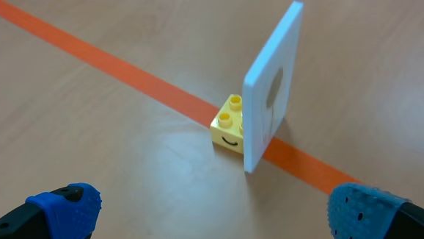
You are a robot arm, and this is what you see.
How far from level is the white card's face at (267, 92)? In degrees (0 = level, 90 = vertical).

87 deg

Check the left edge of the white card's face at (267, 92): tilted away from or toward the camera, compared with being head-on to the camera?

toward

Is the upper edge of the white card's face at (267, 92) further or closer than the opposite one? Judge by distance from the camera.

closer

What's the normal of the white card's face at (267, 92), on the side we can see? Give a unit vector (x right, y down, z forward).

[0.85, 0.32, -0.41]

